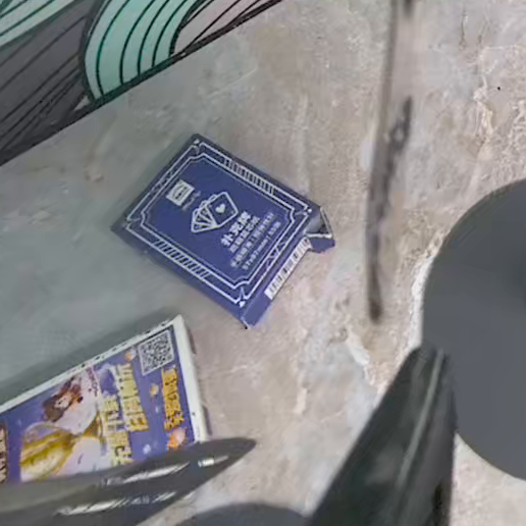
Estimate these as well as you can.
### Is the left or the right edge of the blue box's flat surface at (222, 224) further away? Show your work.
Normal (right, down, forward): x=-0.31, y=-0.33, z=-0.89
Result: the left edge

